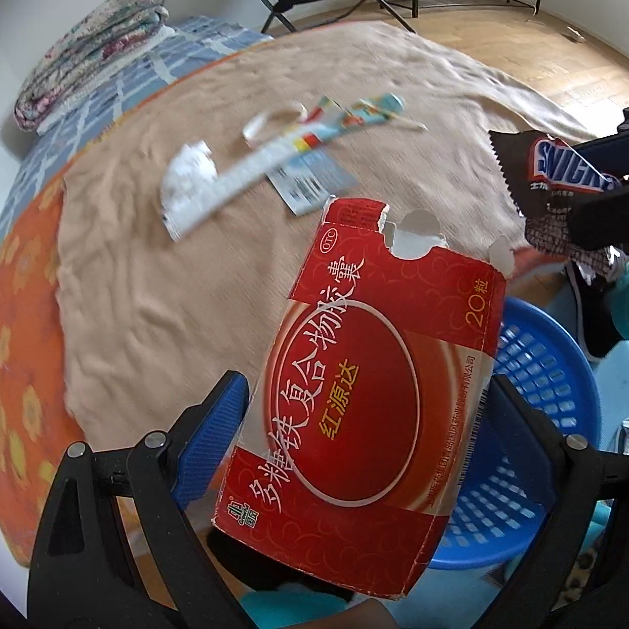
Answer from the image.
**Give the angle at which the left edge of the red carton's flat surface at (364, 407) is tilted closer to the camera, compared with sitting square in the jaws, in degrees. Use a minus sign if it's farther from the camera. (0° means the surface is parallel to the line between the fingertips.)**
-6

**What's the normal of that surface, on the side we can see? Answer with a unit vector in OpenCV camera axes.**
x=-0.24, y=-0.34, z=-0.91

